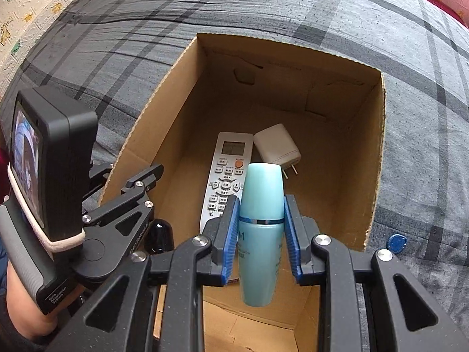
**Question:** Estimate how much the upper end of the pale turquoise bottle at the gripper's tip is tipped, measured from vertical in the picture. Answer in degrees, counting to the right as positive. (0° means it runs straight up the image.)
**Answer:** 2

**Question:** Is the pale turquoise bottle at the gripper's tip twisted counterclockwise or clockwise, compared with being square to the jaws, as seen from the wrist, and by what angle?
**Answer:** 2° CW

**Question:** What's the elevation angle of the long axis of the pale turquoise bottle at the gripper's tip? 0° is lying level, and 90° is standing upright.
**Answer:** 9°

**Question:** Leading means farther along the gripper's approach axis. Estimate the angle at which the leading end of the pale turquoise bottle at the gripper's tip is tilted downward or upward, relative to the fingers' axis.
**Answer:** 62° up

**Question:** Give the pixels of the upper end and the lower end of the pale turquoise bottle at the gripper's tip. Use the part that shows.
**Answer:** x=262, y=163 and x=258, y=306

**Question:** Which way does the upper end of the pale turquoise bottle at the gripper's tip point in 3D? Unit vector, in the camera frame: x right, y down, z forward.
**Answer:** [0.05, -1.00, 0.09]

